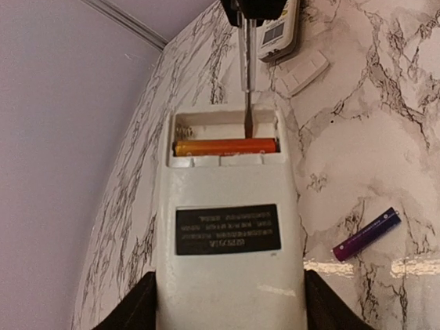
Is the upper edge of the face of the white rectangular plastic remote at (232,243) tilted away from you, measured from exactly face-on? Yep.
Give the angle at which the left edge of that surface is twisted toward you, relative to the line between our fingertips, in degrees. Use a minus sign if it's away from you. -1
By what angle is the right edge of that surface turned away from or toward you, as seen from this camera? Toward by 1 degree.
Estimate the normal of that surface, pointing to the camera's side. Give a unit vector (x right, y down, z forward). [-0.07, -0.43, -0.90]
